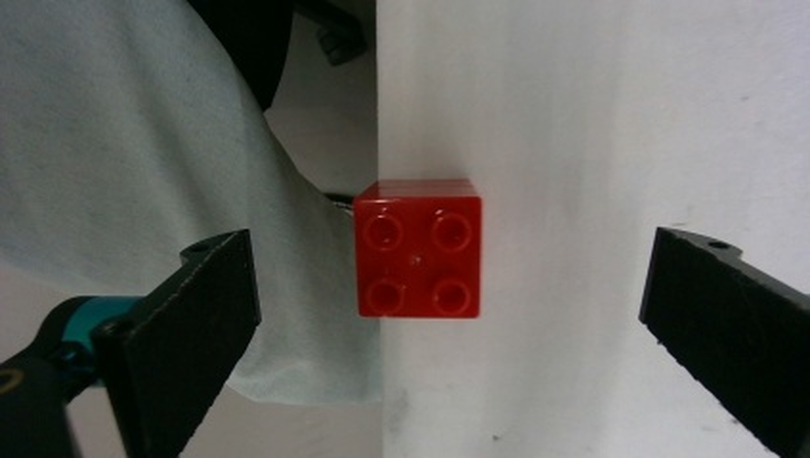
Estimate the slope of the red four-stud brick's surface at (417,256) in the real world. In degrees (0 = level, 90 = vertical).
1°.
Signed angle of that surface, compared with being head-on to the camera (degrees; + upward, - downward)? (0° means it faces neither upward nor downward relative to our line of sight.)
-17
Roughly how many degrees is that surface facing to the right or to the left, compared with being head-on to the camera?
0°.
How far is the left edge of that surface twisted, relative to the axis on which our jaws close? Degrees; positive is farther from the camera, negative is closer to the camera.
2
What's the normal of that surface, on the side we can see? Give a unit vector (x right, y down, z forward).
x=-0.03, y=0.23, z=-0.97
